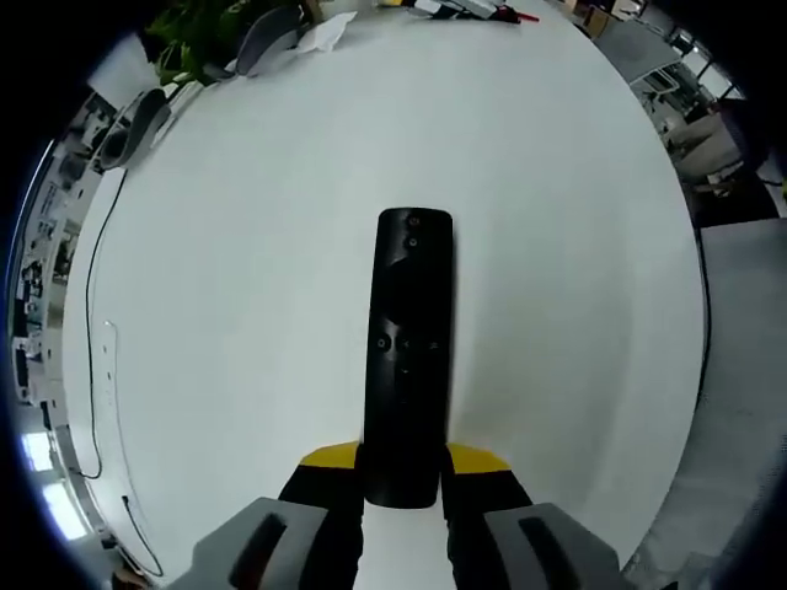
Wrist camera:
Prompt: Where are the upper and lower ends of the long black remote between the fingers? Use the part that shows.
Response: x=418, y=208 and x=399, y=507

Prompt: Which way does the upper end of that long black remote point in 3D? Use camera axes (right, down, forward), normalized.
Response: (0.07, -0.98, 0.20)

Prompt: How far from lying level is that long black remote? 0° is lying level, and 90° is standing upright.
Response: 2 degrees

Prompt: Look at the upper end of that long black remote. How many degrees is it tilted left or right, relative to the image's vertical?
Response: Right by 4 degrees

